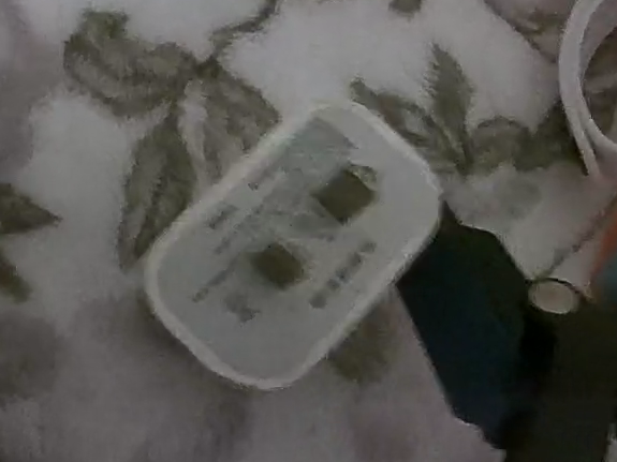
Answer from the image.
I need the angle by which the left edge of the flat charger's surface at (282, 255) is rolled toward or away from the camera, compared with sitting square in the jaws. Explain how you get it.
Normal (right, down, forward): (0.25, -0.09, -0.96)
Line between the fingertips: (0.97, -0.04, 0.22)
Result: 2° toward.
